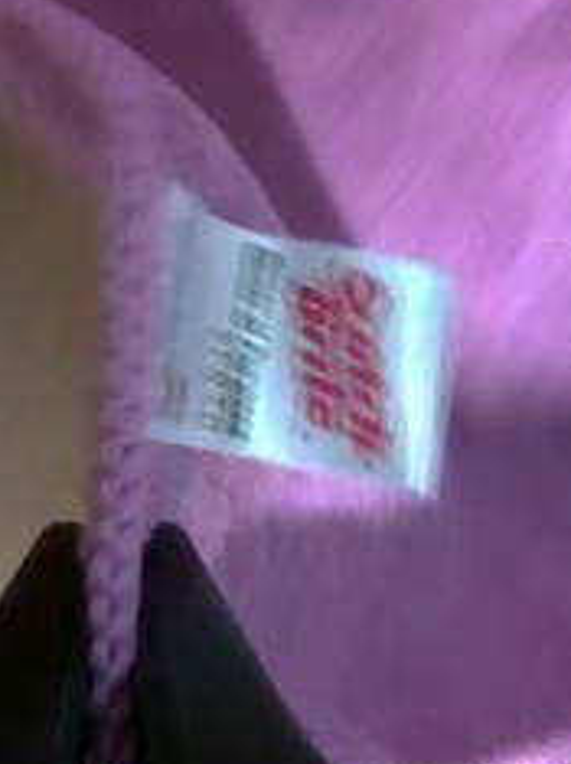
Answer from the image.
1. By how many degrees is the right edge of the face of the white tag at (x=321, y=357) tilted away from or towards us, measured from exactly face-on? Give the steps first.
Normal (right, down, forward): [0.66, 0.21, -0.72]
Result: away by 44°
